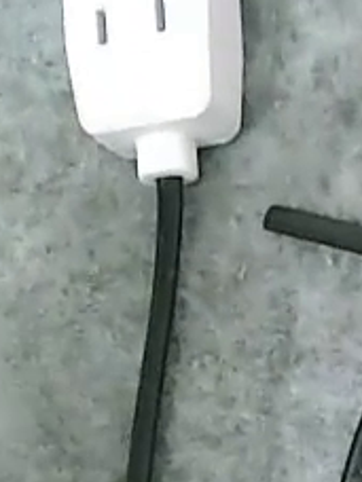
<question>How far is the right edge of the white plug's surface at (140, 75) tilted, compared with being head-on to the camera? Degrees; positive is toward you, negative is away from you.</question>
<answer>25</answer>
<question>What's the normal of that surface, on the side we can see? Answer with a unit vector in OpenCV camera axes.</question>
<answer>x=-0.38, y=-0.02, z=-0.92</answer>
